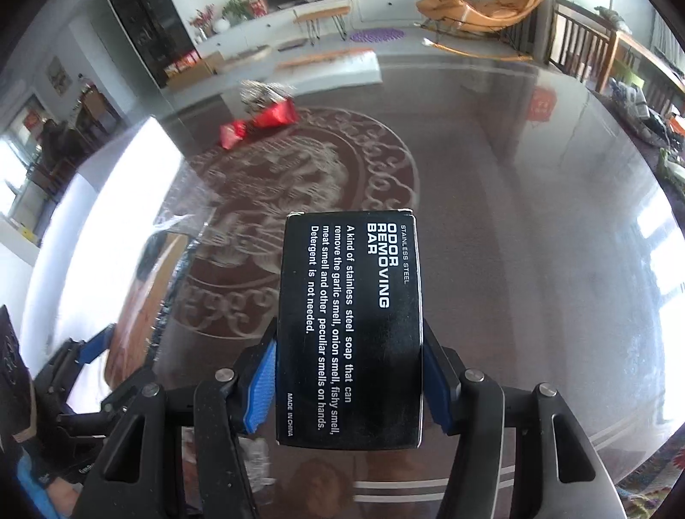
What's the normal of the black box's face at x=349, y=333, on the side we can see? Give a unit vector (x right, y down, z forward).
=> [-0.07, -0.35, -0.94]
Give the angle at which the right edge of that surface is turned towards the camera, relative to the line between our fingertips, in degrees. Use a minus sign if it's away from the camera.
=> 4
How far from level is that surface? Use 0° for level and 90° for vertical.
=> 8 degrees
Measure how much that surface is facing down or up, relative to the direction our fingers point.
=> Up by 36 degrees
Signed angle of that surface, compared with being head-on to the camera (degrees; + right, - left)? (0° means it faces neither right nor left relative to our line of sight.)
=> -3
